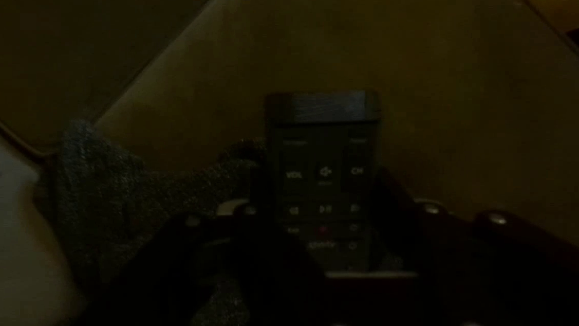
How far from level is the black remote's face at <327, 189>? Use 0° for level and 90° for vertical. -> 14°
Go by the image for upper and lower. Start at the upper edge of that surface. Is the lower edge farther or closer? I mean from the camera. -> farther
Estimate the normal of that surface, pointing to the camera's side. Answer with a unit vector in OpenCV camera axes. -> x=0.01, y=0.25, z=-0.97
